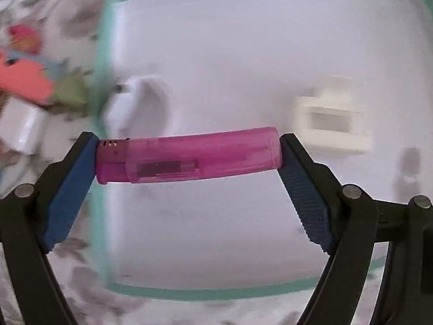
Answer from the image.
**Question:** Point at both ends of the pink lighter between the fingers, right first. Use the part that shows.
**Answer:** [281, 146] and [94, 164]

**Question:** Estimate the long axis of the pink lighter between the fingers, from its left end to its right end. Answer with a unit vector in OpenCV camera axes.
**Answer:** x=0.99, y=-0.12, z=0.09

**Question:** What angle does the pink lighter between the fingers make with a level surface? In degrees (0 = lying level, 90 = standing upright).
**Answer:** 10 degrees.

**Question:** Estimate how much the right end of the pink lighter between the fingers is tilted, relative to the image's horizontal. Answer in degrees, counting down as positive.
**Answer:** -5

